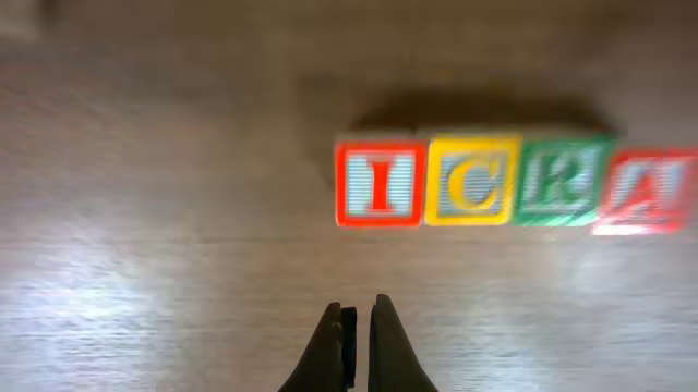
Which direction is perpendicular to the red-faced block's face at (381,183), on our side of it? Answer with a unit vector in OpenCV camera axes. (-0.01, 0.30, -0.95)
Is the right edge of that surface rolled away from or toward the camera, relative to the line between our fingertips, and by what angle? 0°.
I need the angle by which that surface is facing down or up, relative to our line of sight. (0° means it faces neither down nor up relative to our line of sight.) Down by 16°.
